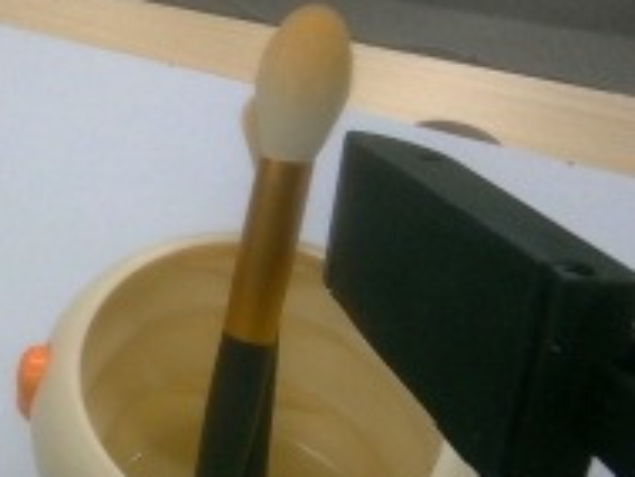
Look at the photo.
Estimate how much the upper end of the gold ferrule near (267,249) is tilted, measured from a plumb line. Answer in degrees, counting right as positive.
6
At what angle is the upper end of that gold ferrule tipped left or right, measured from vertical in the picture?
Right by 12°.
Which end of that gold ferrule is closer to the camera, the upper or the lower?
Upper.
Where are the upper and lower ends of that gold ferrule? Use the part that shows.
(286,158) and (248,341)
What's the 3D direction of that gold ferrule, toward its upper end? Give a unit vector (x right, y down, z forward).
x=0.22, y=-0.95, z=-0.23
